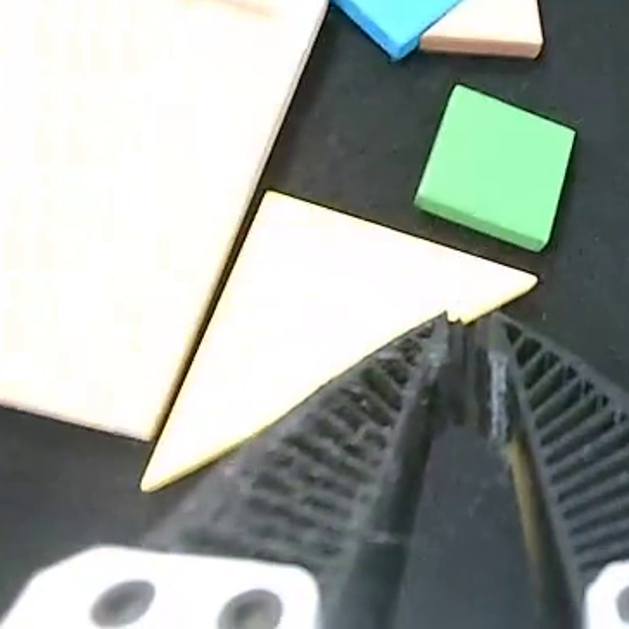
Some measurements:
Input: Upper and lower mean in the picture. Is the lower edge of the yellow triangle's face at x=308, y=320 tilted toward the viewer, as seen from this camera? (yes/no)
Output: Yes.
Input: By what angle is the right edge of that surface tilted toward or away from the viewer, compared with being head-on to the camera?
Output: 0 degrees.
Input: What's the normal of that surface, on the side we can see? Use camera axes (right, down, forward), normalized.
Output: (0.01, -0.20, -0.98)
